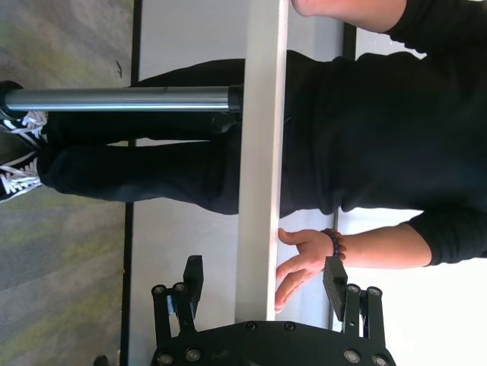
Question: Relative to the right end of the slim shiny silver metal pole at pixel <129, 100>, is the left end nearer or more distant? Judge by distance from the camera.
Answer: more distant

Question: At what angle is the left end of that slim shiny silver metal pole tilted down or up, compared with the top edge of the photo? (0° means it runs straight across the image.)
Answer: 0°

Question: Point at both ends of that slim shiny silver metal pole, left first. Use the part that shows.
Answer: <4, 101> and <228, 99>

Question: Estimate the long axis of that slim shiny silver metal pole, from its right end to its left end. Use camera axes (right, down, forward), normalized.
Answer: x=-0.97, y=-0.06, z=0.23

